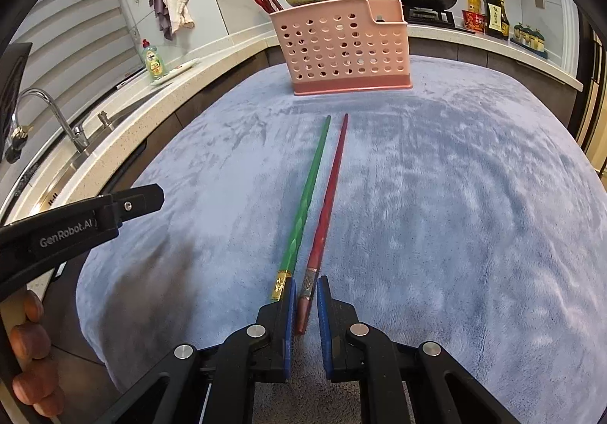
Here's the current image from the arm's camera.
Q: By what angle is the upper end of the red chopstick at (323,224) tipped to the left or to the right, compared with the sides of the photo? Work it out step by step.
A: Ends: upper (347,113); lower (296,334)
Result: 13° to the right
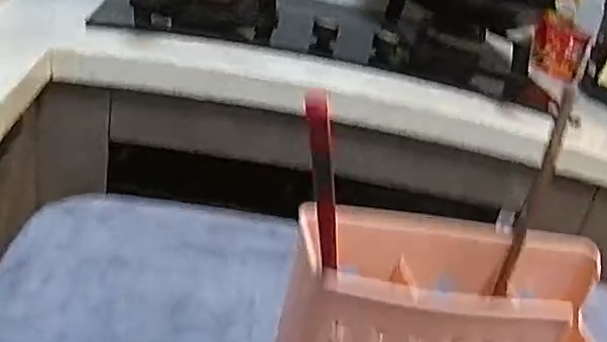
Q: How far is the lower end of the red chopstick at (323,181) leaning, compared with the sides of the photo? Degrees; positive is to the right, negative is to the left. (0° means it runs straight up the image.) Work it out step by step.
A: Ends: lower (330,271); upper (314,92)
Result: 5
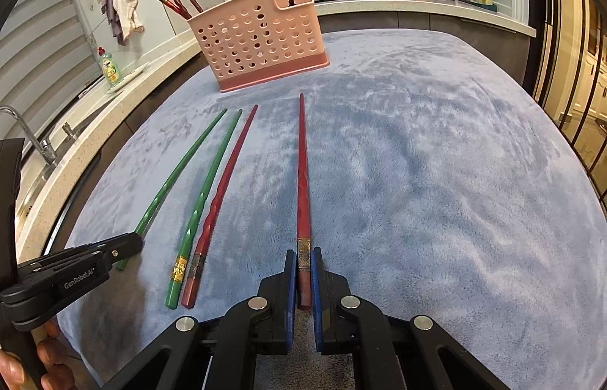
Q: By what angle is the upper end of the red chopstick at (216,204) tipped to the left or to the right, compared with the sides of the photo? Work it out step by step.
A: Ends: upper (257,104); lower (186,307)
Result: 19° to the right
